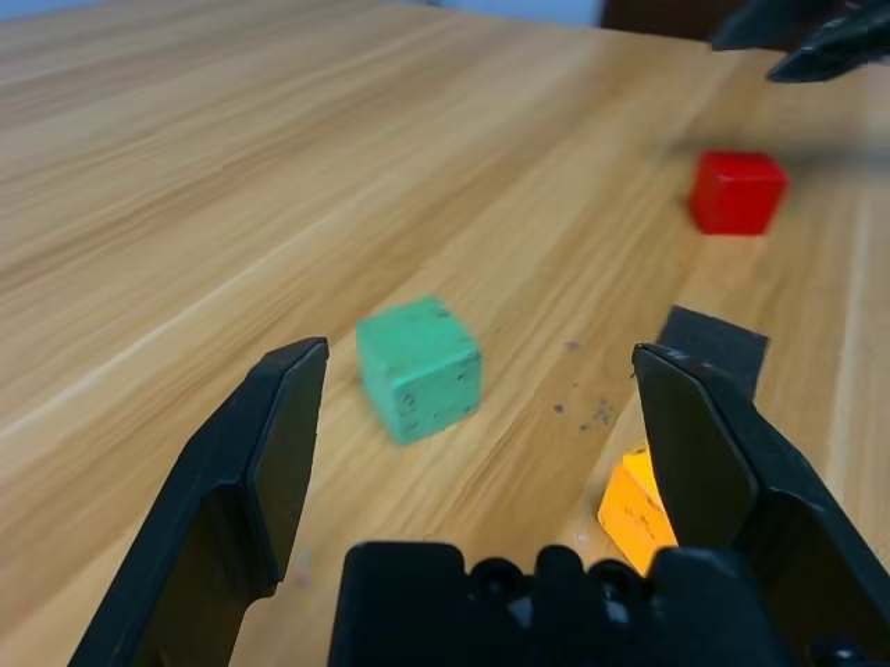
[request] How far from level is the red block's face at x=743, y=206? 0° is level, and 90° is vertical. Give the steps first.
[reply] Normal (right, down, forward): [-0.06, 0.63, -0.77]
Up: [-0.02, -0.75, -0.66]
Result: 88°
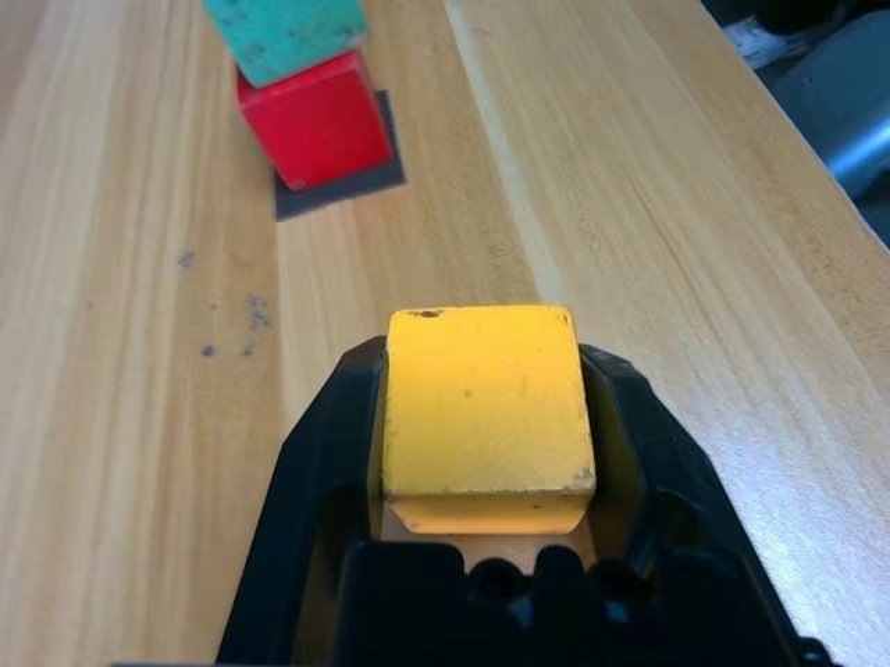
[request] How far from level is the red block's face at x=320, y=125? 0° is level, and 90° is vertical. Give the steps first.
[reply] Normal (right, down, forward): [0.23, 0.83, -0.51]
Up: [-0.23, -0.48, -0.85]
Result: 89°
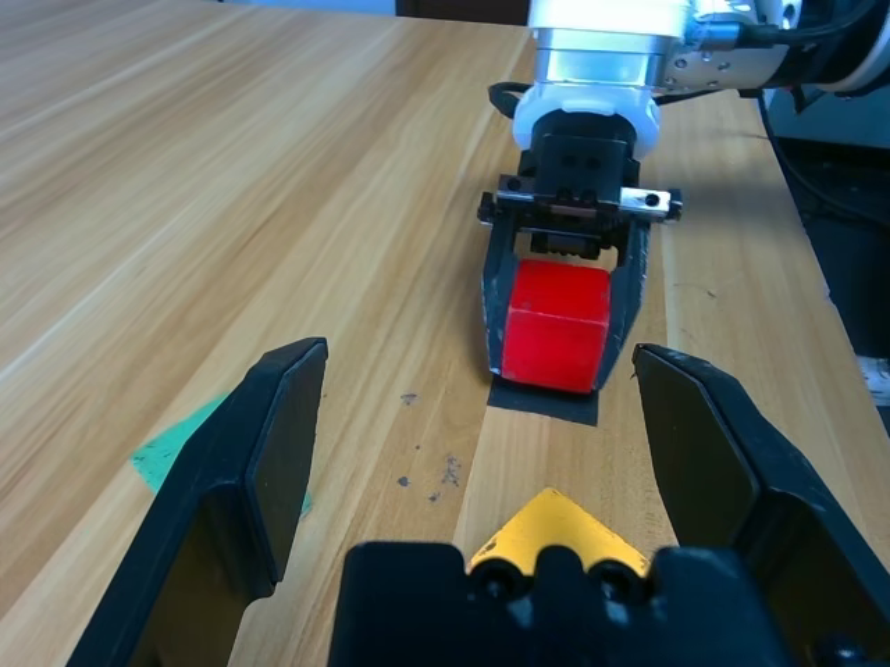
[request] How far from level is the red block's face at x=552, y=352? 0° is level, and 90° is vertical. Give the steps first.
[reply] Normal (right, down, forward): [-0.27, 0.52, -0.81]
Up: [0.00, -0.73, -0.69]
Result: 80°
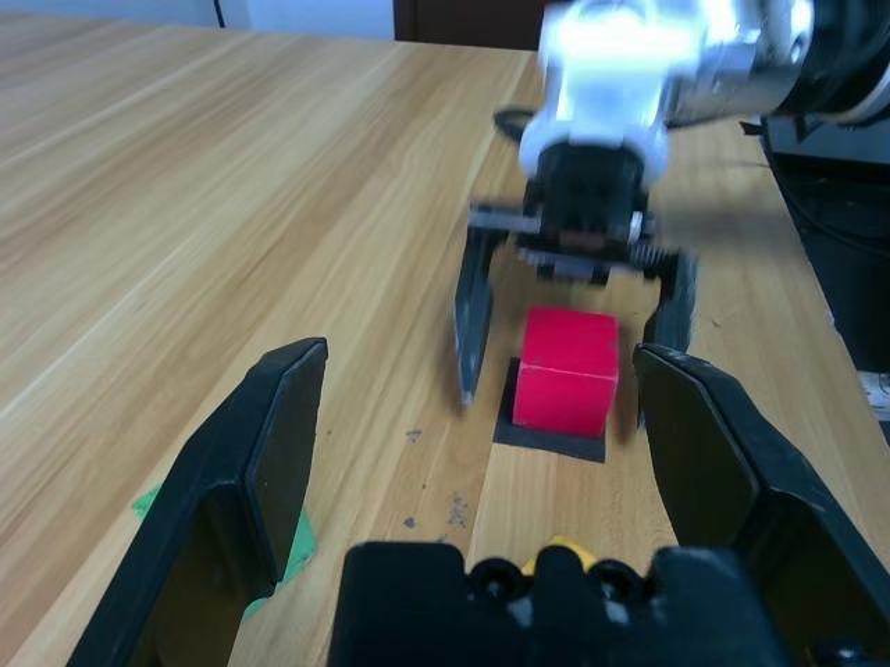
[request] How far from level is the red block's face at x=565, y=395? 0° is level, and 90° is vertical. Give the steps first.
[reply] Normal (right, down, forward): [-0.24, 0.62, -0.75]
Up: [-0.01, -0.74, -0.67]
Result: 88°
